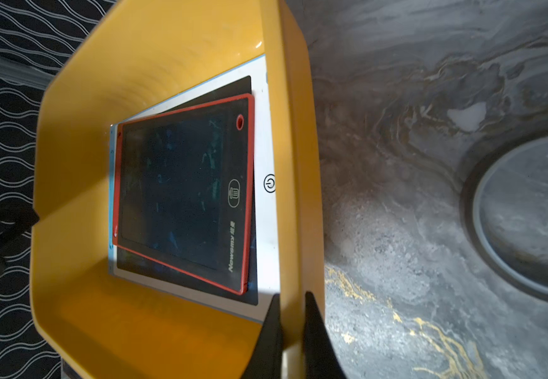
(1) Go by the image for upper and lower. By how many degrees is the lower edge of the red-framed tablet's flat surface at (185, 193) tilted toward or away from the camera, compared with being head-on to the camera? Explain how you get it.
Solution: Normal (right, down, forward): [-0.55, 0.01, -0.83]
Result: 2 degrees away
